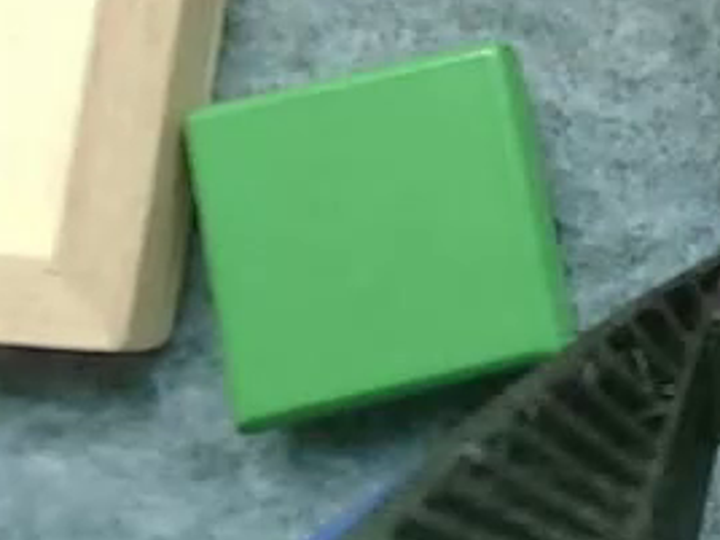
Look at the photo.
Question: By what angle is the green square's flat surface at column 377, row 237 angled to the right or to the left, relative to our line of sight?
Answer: 21° to the left

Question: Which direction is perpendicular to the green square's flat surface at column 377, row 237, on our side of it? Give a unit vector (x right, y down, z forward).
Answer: x=-0.37, y=0.00, z=-0.93

